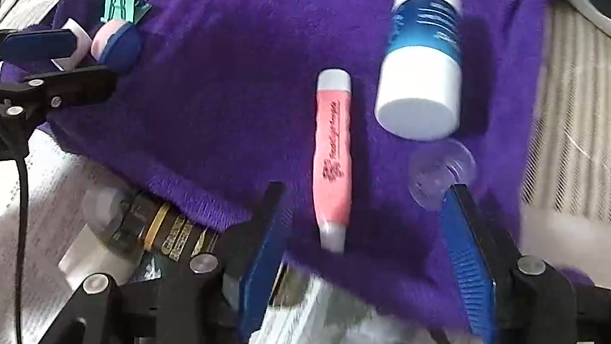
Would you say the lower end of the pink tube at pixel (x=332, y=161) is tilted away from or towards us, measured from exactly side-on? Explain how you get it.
Ends: lower (x=332, y=253); upper (x=333, y=69)
Axis, upper to lower (right, down, forward): x=-0.04, y=0.93, z=-0.37
Result: Towards us
